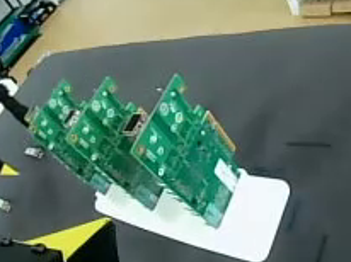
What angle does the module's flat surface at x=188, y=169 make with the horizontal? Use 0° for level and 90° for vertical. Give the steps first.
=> Normal (right, down, forward): [0.74, 0.09, -0.66]
Up: [-0.51, -0.59, -0.63]
Result: 89°
